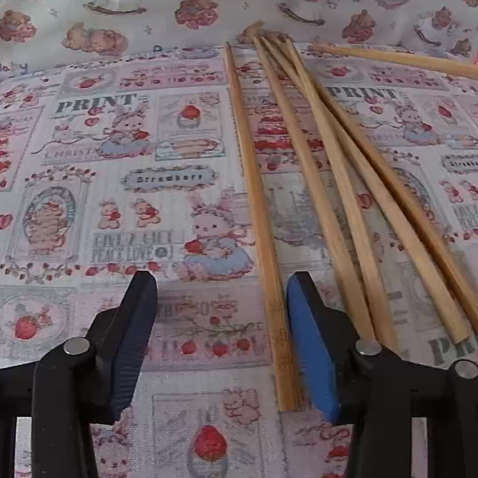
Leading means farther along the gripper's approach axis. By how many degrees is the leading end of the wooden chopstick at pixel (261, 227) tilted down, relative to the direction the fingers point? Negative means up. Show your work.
Ends: upper (224, 43); lower (290, 410)
Axis, lower to upper (right, down, forward): (-0.11, -0.85, 0.52)
Fingers: (-0.07, -0.39, 0.92)
Result: -35
